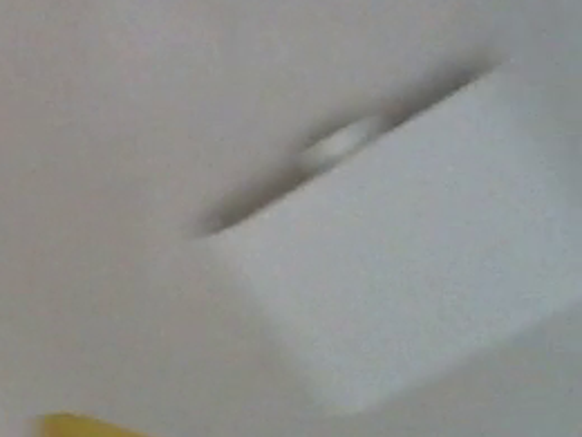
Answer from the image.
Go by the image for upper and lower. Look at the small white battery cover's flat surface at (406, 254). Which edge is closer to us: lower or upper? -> The upper edge.
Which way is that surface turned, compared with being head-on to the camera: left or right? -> Right.
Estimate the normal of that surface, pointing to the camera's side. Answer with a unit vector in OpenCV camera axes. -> x=0.28, y=0.24, z=-0.93
